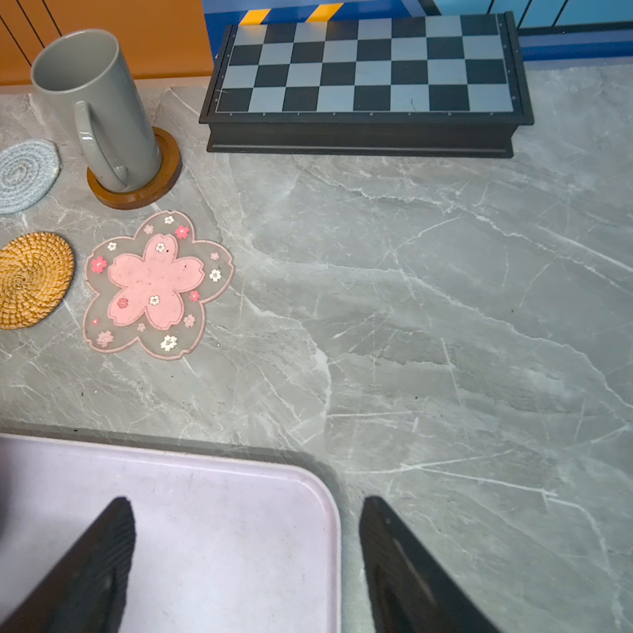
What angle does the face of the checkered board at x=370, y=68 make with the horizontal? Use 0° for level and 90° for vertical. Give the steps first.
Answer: Normal (right, down, forward): (0.04, -0.41, -0.91)
Up: (0.04, -0.41, -0.91)
Result: 0 degrees
